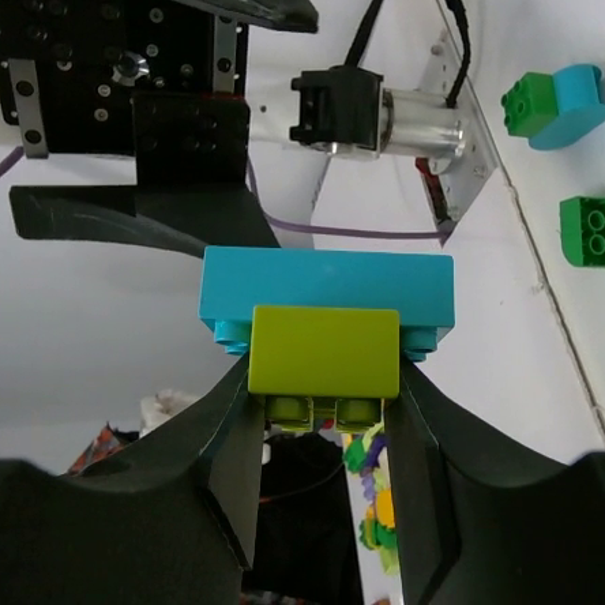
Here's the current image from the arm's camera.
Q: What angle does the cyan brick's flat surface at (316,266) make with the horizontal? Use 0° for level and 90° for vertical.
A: 74°
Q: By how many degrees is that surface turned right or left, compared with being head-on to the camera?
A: 2° left
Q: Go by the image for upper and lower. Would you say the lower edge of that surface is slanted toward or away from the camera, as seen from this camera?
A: Toward
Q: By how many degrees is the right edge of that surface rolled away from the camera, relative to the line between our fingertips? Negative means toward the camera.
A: 0
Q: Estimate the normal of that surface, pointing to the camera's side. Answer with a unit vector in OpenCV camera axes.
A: x=-0.05, y=-0.23, z=-0.97
